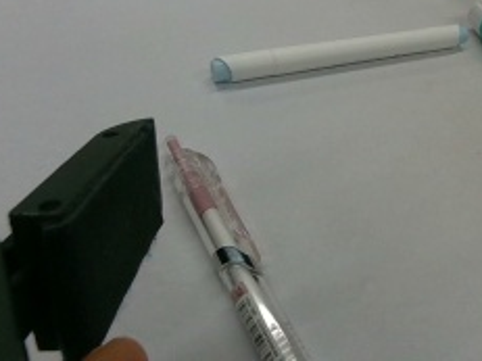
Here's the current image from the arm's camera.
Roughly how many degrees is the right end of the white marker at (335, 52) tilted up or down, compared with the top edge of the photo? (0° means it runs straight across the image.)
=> Up by 8 degrees
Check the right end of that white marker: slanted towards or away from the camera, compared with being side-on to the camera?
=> Away from the camera
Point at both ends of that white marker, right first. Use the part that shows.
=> (466, 33) and (211, 71)
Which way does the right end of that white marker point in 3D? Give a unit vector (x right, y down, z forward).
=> [0.95, -0.22, 0.22]
